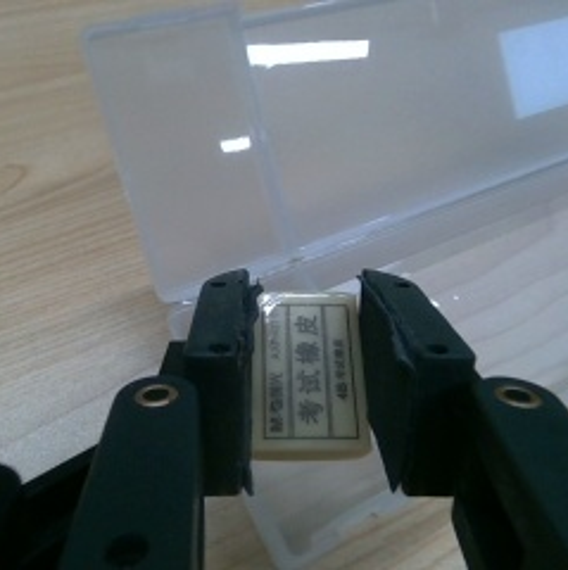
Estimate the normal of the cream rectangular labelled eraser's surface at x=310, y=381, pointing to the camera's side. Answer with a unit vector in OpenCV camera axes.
[0.08, -0.58, -0.81]
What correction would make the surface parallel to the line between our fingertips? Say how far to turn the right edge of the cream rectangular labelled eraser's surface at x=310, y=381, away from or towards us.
turn it towards us by 2°
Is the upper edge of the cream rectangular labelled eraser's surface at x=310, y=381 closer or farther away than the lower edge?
farther away
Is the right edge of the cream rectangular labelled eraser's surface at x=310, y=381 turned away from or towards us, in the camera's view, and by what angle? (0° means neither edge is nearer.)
away by 8°
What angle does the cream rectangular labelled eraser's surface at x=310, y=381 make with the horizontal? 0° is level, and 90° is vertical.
4°
